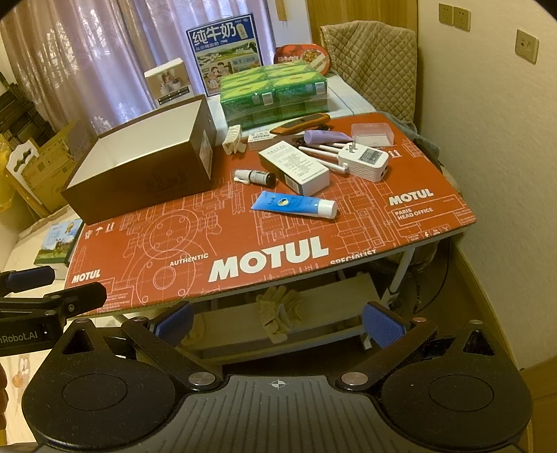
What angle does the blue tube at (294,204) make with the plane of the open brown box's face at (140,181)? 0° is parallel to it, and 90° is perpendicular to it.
36 degrees.
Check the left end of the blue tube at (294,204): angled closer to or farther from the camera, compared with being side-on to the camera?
Farther from the camera.
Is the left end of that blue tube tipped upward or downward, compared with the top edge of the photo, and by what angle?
8 degrees upward.
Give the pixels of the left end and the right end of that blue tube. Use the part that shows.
(252,199) and (337,211)
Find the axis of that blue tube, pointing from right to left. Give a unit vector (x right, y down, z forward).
x=-0.80, y=-0.16, z=0.58
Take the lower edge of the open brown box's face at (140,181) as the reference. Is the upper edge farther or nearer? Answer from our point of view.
Nearer.
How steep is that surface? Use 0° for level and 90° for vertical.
90 degrees.
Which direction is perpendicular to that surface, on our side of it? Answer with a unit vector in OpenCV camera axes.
x=0.12, y=0.75, z=-0.65
